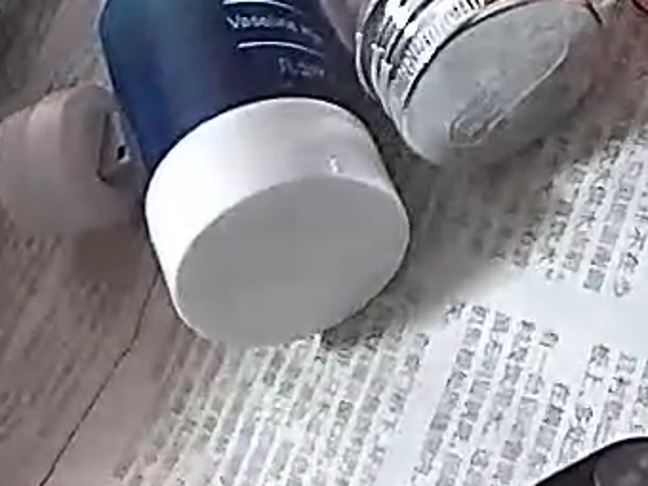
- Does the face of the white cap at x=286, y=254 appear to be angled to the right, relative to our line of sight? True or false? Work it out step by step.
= Normal (right, down, forward): x=0.31, y=0.71, z=-0.63
Result: True.
